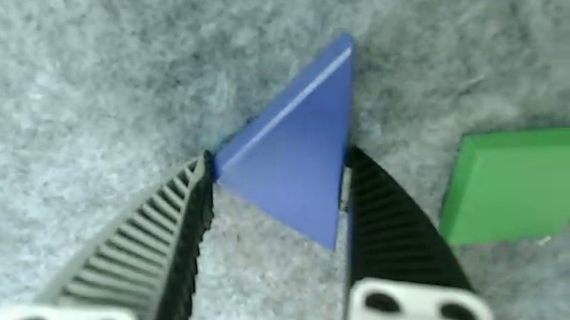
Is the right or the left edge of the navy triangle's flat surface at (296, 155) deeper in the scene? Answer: right
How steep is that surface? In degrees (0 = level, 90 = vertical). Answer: 1 degree
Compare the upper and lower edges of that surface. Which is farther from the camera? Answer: lower
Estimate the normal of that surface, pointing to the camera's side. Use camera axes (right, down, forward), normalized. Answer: (0.13, 0.60, -0.79)
